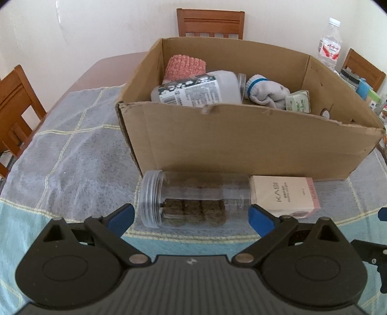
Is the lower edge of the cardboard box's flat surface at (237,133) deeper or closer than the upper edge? Deeper
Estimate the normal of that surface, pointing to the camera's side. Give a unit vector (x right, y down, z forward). x=-0.02, y=0.79, z=-0.61
